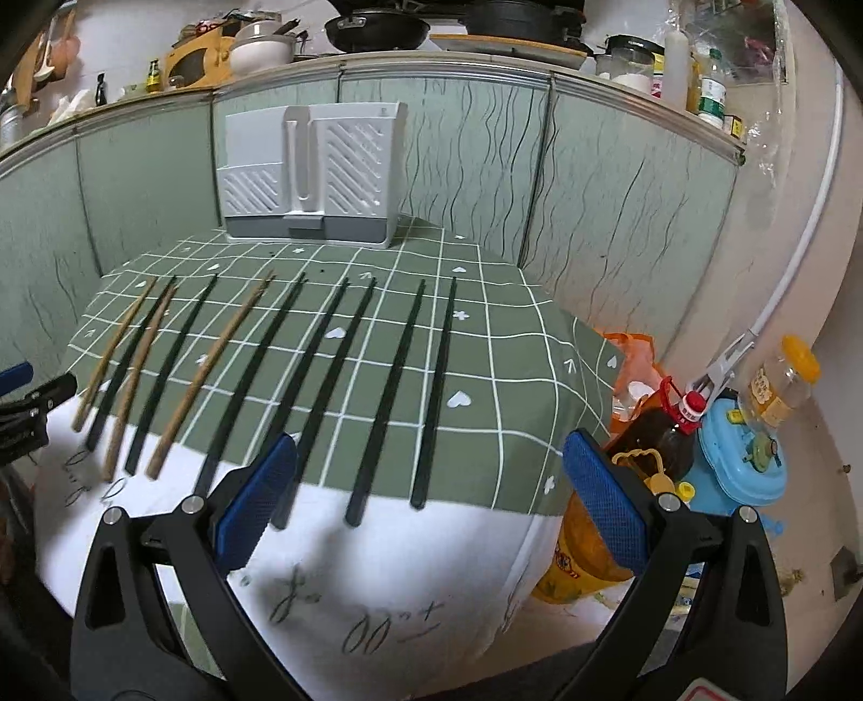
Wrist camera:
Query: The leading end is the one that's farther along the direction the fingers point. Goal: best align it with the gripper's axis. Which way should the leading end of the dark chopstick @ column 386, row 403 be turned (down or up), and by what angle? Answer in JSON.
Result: {"turn": "down", "degrees": 24}
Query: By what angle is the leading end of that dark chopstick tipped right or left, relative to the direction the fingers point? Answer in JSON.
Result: {"direction": "right", "degrees": 8}
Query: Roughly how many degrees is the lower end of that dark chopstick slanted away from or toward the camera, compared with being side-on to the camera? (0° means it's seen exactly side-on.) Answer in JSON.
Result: {"direction": "toward", "degrees": 47}
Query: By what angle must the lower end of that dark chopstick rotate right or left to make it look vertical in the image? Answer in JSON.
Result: {"turn": "right", "degrees": 16}
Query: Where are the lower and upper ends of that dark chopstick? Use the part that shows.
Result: column 351, row 526 and column 424, row 279
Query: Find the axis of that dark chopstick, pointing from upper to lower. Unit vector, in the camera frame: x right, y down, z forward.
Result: [-0.13, 0.63, -0.76]
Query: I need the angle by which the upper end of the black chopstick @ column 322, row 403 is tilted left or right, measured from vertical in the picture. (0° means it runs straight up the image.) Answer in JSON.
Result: {"direction": "right", "degrees": 21}
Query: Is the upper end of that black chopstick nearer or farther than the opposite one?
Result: Farther.
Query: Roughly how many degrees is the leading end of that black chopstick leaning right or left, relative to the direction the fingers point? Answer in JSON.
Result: {"direction": "right", "degrees": 5}
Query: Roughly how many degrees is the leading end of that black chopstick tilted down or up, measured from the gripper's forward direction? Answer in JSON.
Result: {"direction": "up", "degrees": 25}
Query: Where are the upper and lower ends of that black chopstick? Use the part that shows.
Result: column 374, row 278 and column 278, row 529
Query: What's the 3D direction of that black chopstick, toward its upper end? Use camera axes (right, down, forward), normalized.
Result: [0.08, -0.65, 0.75]
